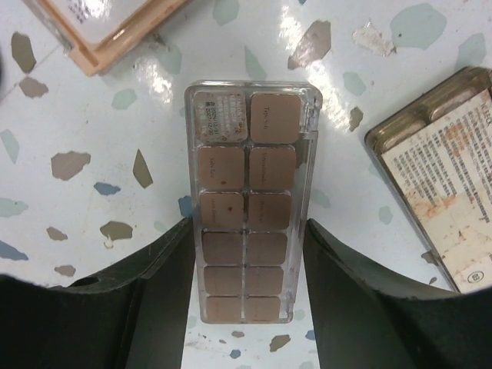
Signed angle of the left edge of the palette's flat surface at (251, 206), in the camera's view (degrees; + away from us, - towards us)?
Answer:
-1
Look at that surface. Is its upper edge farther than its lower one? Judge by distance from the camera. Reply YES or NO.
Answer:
NO
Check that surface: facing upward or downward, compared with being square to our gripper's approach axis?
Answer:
Up
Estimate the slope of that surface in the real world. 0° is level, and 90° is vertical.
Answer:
2 deg
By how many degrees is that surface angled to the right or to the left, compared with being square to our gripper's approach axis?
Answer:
Right by 1 deg
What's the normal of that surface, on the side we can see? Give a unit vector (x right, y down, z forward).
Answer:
[-0.01, 0.45, -0.89]
